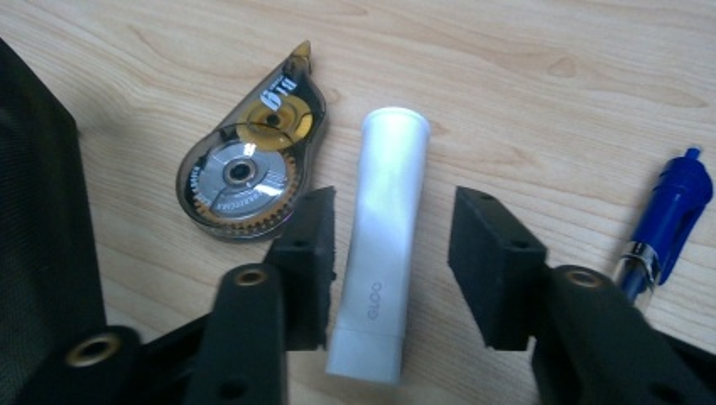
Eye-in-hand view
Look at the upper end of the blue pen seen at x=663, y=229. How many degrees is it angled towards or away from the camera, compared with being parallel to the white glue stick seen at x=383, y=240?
21° away
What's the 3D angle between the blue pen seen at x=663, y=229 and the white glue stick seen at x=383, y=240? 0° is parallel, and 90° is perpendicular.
31°
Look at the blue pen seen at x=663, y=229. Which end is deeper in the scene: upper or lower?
upper
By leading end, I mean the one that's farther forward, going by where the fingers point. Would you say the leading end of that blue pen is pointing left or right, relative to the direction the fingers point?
right
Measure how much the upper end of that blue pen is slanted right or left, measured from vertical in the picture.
26° right
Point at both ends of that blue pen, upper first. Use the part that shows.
x=703, y=150 and x=627, y=301
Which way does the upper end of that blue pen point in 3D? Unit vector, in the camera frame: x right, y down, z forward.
(0.63, -0.71, 0.32)
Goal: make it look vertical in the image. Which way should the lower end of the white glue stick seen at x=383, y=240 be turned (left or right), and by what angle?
turn it 7° right
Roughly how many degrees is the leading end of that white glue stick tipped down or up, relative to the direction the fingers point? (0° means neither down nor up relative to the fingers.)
54° up
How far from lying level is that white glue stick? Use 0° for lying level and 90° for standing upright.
10°
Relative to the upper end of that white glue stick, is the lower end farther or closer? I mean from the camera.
closer
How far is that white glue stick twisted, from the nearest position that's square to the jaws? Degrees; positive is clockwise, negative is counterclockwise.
9
